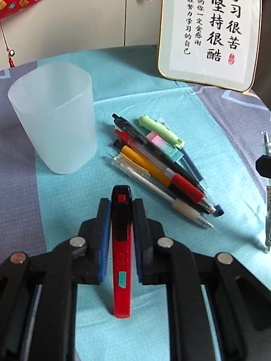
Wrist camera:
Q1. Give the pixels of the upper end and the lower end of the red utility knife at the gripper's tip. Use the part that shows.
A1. x=122, y=185 and x=121, y=318

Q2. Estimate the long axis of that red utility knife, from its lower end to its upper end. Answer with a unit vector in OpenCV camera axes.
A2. [0.02, -0.98, -0.17]

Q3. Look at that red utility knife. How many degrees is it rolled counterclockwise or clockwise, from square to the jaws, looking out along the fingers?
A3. 0°

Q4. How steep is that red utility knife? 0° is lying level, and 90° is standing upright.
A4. 36°

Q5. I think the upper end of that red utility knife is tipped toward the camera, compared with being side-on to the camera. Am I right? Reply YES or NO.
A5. YES

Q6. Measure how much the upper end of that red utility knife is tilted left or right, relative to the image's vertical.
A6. 0°

